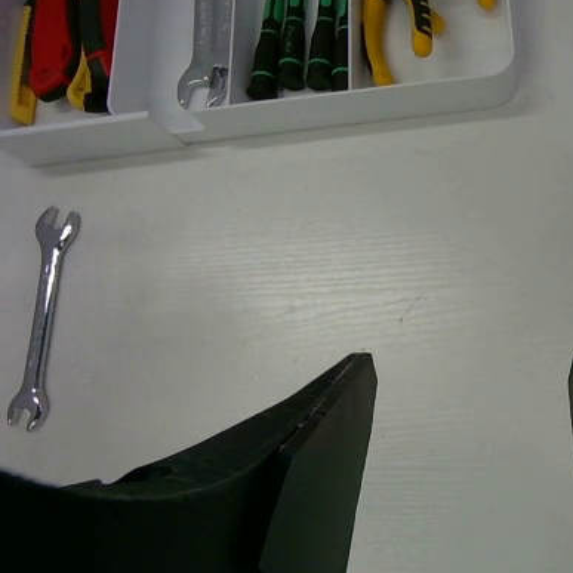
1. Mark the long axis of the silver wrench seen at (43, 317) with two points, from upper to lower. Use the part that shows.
(60, 208) and (26, 431)
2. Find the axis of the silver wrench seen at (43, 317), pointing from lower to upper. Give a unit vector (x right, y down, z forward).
(0.05, -0.97, 0.22)
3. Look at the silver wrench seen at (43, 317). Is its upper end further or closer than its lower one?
further
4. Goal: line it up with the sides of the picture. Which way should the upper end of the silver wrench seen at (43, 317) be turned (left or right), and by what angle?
turn it left by 9 degrees
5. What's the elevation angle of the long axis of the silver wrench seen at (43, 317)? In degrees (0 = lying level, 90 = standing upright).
0 degrees
